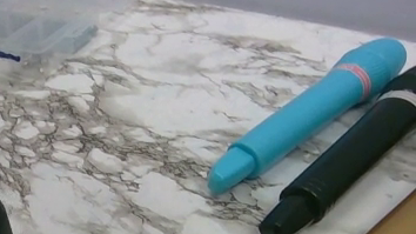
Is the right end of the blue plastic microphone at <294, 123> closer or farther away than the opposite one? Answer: farther away
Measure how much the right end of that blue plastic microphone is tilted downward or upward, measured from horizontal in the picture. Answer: 36 deg up
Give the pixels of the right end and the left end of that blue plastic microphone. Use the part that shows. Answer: <402, 45> and <208, 187>
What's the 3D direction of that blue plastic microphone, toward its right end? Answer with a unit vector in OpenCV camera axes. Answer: [0.64, -0.43, 0.63]
